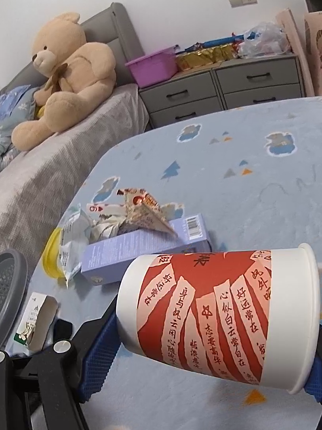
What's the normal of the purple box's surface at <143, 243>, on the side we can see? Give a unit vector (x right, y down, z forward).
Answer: x=-0.31, y=-0.71, z=-0.63
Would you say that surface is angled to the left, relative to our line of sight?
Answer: Yes
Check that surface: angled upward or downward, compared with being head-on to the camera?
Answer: Up
